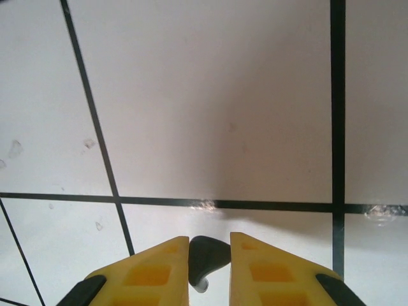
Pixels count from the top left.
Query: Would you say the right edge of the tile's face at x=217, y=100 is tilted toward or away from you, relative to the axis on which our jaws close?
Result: toward
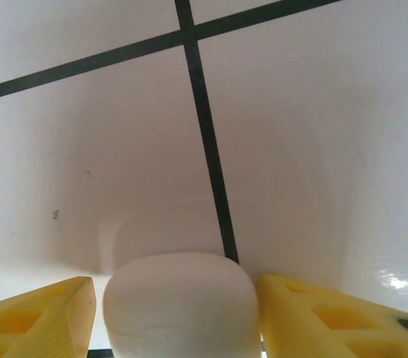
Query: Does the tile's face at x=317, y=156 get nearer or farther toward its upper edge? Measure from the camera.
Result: nearer
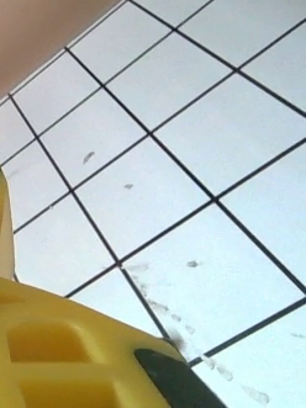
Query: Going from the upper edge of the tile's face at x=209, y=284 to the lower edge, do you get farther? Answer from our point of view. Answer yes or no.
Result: no
